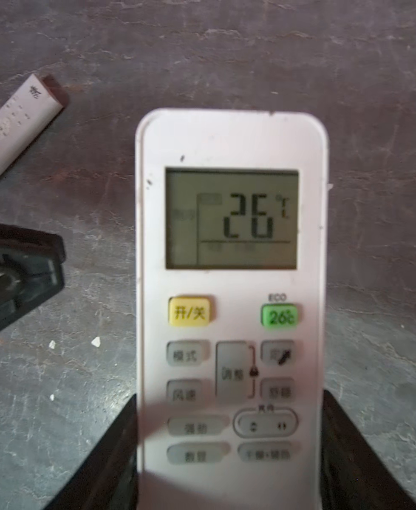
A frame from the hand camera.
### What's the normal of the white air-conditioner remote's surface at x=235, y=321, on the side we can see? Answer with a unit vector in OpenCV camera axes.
[0.00, 0.05, -1.00]

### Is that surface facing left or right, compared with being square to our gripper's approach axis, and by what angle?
right by 3 degrees

